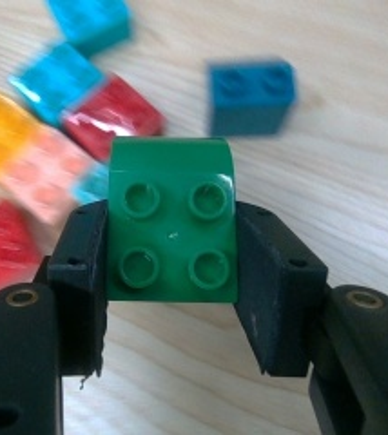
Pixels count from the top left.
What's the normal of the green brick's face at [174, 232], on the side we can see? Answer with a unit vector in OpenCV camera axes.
[0.12, -0.06, -0.99]
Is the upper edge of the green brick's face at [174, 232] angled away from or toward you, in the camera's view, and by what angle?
away by 1 degree
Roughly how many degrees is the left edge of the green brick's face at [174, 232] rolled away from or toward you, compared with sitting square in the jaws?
away by 3 degrees
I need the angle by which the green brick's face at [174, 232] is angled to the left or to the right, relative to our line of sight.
right by 4 degrees
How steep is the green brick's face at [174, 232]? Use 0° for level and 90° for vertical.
13 degrees
